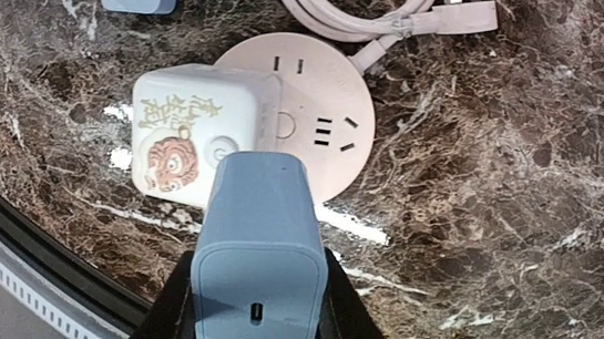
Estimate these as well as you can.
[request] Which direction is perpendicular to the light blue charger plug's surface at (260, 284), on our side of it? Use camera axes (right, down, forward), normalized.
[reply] [0.10, 0.41, -0.90]
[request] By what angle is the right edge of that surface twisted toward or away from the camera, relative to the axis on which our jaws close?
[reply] 0 deg.
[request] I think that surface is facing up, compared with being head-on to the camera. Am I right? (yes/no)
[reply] No.
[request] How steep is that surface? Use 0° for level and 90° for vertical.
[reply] 13 deg.
